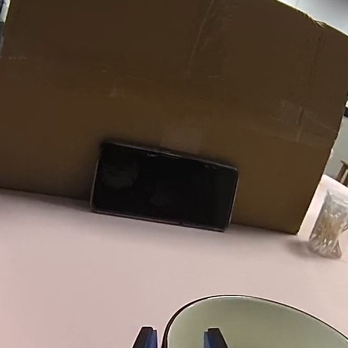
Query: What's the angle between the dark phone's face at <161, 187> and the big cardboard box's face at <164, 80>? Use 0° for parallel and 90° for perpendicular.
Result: 14 deg.
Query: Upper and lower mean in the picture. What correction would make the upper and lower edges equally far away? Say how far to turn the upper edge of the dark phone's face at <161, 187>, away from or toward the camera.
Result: Turn it 5 deg away from the camera.
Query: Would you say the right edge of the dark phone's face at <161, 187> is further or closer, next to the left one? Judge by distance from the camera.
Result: Further.
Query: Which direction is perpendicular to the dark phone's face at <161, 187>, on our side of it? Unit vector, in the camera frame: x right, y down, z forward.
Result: (0.28, 0.05, -0.96)
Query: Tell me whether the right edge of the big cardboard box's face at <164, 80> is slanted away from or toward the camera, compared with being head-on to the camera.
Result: Away.
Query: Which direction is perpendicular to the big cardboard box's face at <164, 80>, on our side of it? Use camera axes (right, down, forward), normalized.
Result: (0.23, 0.28, -0.93)
